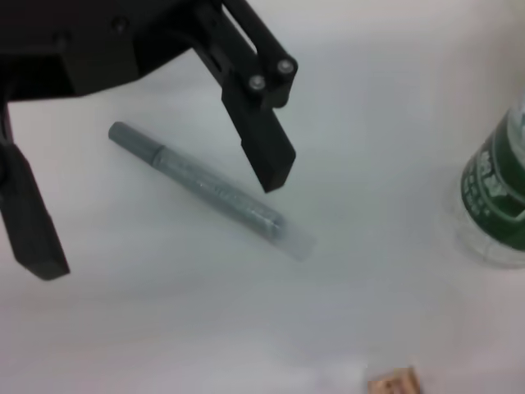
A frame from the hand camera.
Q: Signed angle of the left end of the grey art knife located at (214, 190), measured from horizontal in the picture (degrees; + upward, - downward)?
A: 33
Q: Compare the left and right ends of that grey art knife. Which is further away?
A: Left.
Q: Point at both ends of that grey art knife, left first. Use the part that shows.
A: (112, 125) and (310, 251)
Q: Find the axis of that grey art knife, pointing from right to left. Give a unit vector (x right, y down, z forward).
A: (-0.83, -0.52, 0.21)
